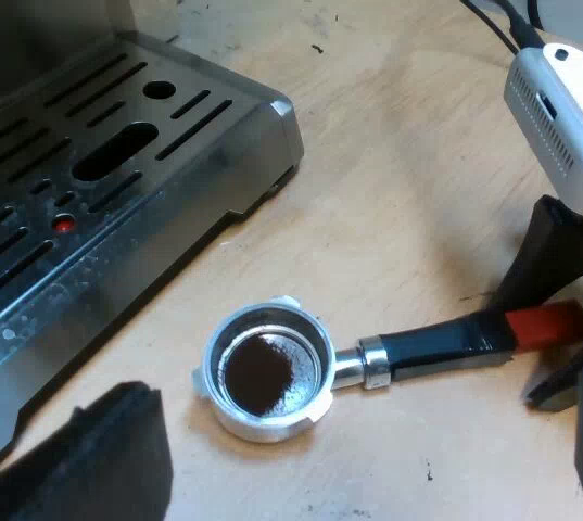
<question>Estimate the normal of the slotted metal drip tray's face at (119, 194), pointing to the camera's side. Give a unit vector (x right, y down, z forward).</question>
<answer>x=0.04, y=-0.66, z=-0.75</answer>
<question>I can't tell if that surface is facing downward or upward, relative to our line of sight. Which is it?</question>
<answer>up</answer>
